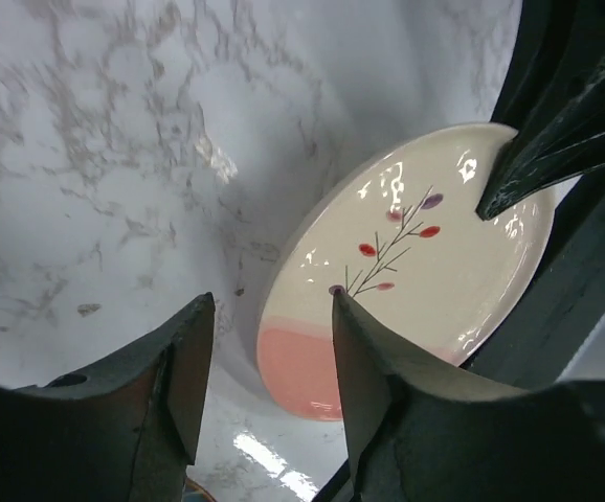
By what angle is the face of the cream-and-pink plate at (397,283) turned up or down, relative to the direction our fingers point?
23° up
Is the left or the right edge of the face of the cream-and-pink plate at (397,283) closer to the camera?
the left edge
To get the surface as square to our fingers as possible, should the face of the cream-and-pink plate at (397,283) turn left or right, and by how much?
turn it 26° left
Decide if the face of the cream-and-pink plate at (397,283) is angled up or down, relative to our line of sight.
down
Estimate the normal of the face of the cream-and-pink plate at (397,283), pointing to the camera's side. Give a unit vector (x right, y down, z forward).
[0.46, 0.42, -0.79]
